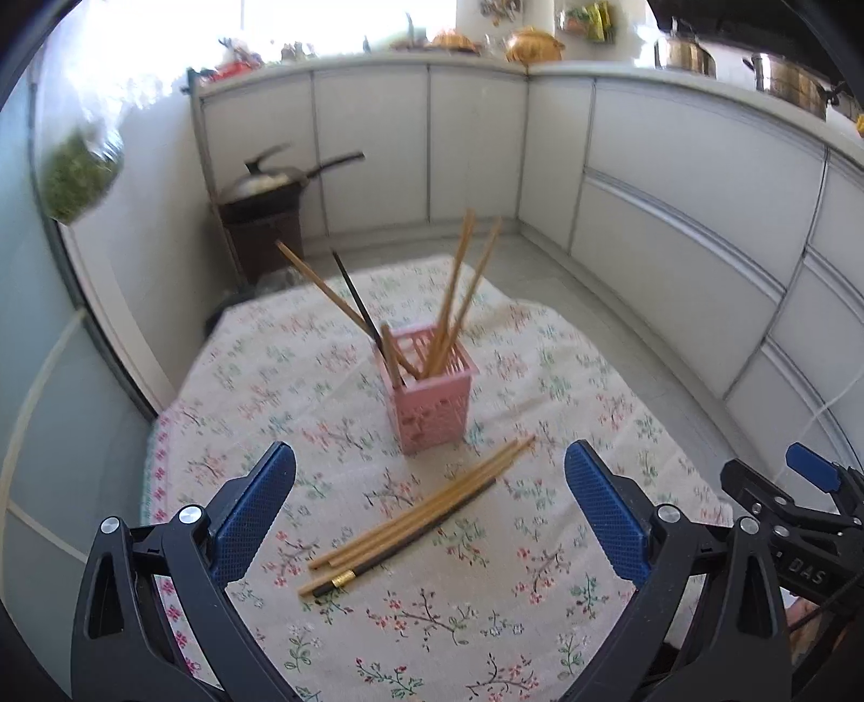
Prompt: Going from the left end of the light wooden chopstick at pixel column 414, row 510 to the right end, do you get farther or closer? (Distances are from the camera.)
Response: farther

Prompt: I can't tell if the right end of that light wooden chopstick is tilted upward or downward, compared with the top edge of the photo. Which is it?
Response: up

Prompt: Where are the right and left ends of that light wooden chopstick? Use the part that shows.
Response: column 516, row 442 and column 307, row 567

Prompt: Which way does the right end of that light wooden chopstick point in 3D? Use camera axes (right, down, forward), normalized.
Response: x=0.82, y=-0.38, z=0.43

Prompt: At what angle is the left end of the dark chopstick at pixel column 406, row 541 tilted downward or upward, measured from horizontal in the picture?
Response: 33 degrees down

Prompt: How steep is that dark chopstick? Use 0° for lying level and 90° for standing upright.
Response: 2 degrees

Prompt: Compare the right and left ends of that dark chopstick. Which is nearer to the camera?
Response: left

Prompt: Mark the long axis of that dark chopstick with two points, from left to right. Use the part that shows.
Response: column 312, row 595 and column 496, row 477

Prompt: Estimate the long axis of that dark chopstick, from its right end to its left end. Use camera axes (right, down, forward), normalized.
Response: x=-0.79, y=0.38, z=-0.48

